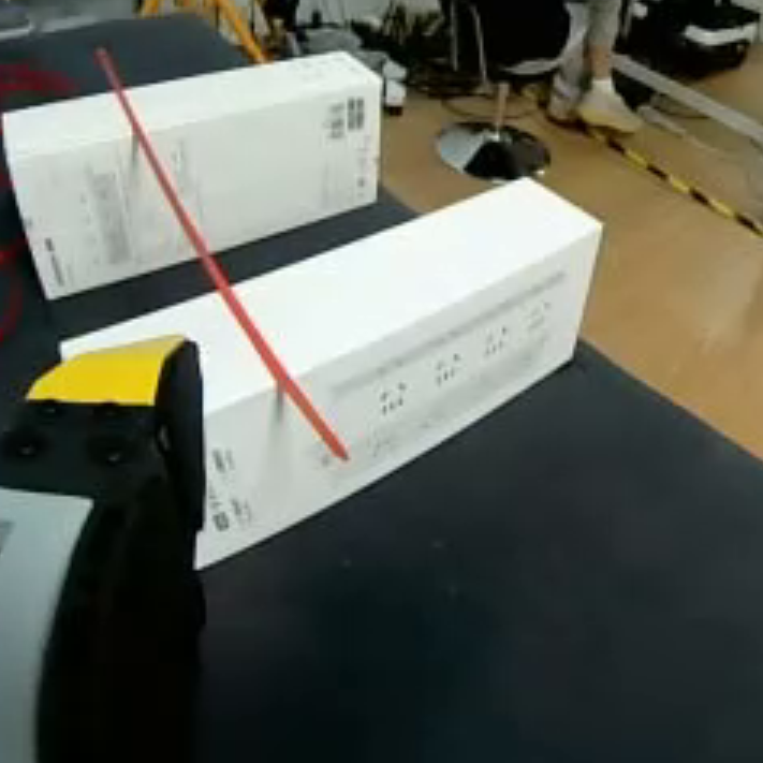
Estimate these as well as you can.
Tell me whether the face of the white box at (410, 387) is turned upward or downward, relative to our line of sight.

downward

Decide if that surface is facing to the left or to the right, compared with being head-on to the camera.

to the right

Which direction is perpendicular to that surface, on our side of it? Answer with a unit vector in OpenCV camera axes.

[0.58, 0.60, -0.55]

